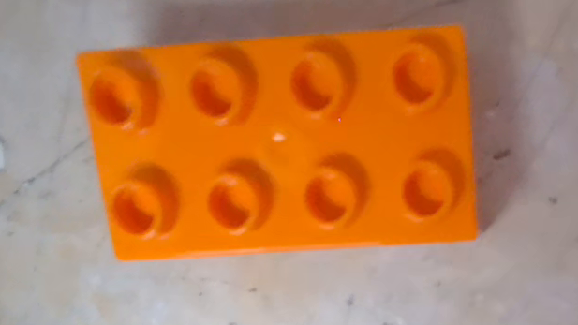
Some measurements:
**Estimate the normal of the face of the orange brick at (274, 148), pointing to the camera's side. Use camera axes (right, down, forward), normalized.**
(-0.29, -0.07, -0.95)

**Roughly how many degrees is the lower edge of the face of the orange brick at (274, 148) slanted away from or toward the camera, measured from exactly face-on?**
Toward by 5°

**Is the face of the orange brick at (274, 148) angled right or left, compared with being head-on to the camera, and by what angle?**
Left by 18°

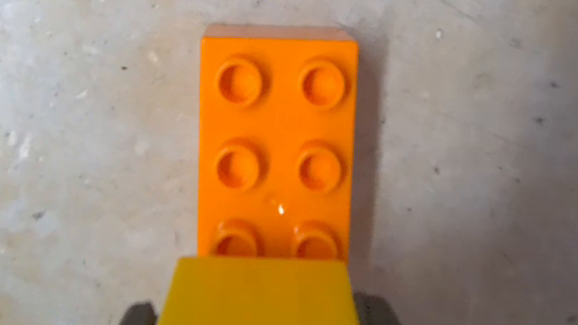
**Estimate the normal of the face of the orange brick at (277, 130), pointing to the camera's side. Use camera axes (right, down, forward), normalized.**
(0.10, 0.33, -0.94)

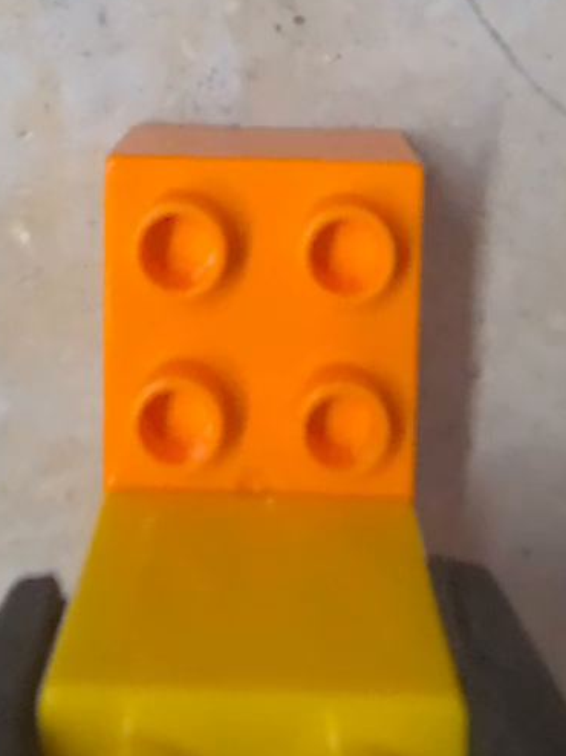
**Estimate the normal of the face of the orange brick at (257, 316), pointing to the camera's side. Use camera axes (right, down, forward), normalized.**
(0.02, 0.24, -0.97)

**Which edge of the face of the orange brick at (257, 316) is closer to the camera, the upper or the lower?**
Upper

